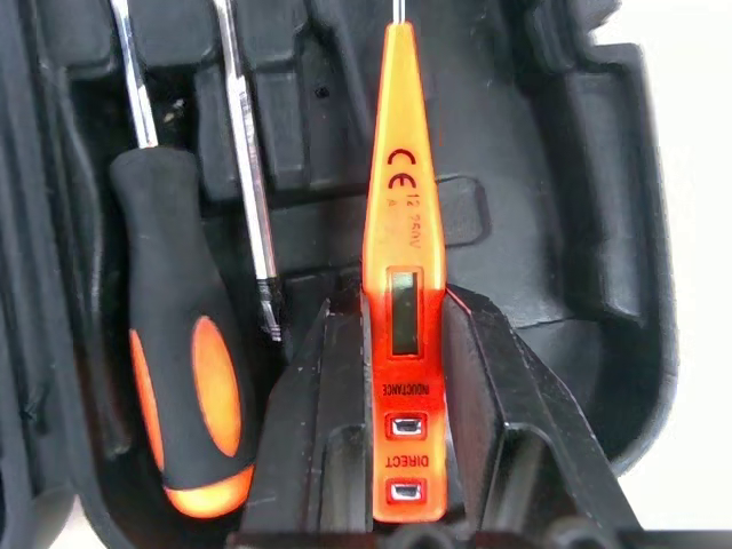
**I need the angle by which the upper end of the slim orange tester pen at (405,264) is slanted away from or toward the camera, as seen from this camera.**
0°.

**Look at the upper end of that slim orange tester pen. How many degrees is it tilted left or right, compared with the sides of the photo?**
2° left.

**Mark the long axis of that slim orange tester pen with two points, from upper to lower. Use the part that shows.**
(397,0) and (412,523)

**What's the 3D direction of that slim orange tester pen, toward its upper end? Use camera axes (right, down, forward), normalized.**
[-0.03, -1.00, -0.02]

